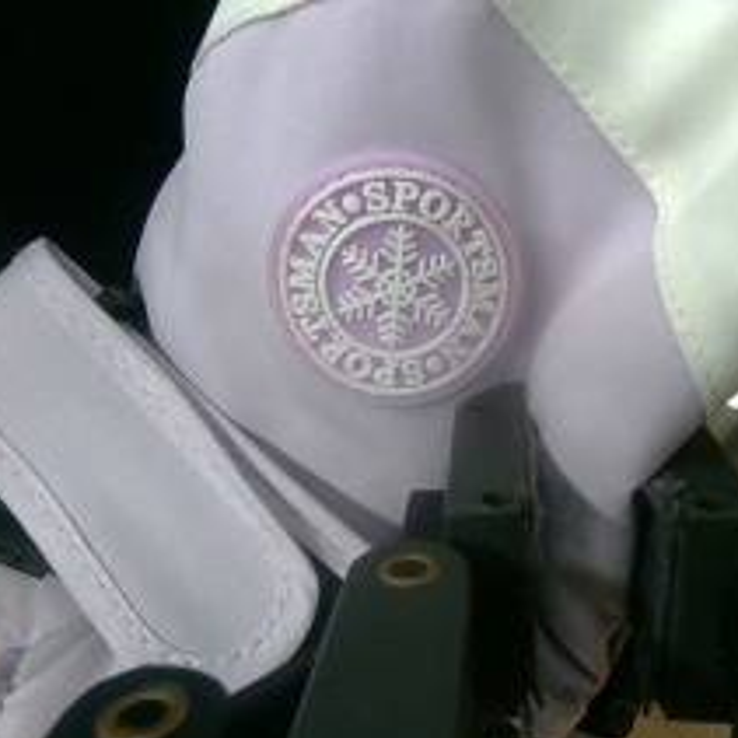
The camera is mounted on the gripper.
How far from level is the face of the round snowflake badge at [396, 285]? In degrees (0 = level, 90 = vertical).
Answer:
53 degrees
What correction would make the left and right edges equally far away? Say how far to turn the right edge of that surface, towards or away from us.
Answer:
turn it 5 degrees away from us
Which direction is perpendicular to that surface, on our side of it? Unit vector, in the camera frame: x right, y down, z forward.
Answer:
[-0.11, 0.23, -0.97]
